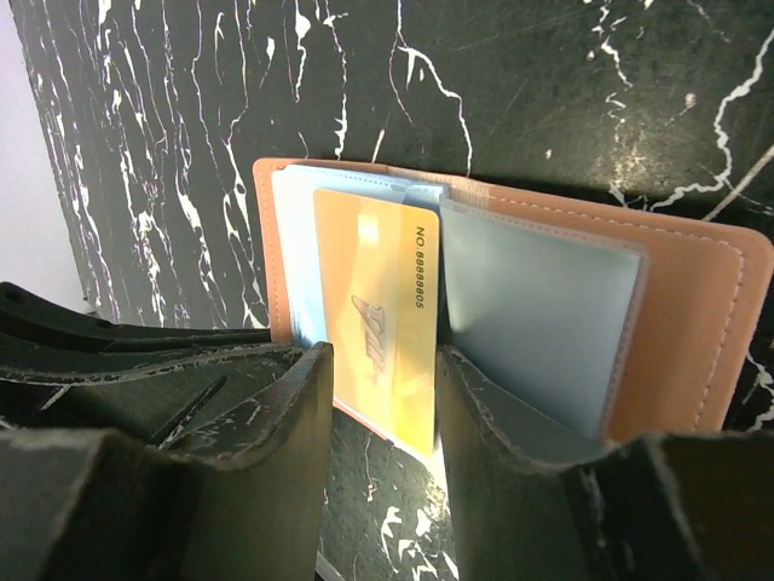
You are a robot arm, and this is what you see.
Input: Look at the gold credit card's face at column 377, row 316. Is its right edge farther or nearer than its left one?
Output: Nearer.
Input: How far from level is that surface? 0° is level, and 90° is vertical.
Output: 3 deg.
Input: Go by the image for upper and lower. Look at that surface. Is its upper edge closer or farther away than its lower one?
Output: Closer.
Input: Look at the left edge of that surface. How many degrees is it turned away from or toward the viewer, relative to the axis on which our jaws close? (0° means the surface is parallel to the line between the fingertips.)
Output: Away from the viewer by 41 deg.
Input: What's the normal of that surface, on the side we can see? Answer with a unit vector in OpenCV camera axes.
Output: [-0.66, 0.31, -0.68]
